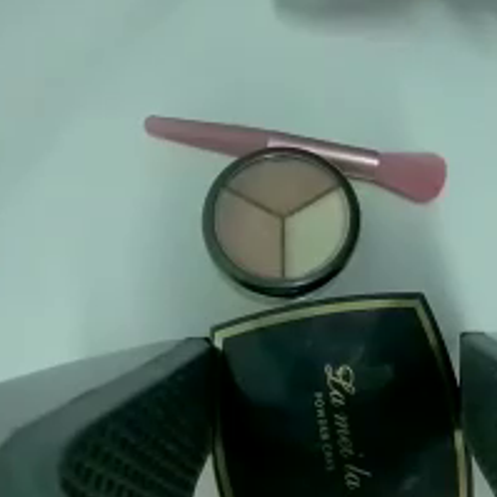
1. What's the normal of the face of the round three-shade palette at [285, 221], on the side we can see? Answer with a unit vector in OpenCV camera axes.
(-0.08, -0.28, -0.96)
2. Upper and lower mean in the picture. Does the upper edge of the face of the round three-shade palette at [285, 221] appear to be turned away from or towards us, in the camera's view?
Away
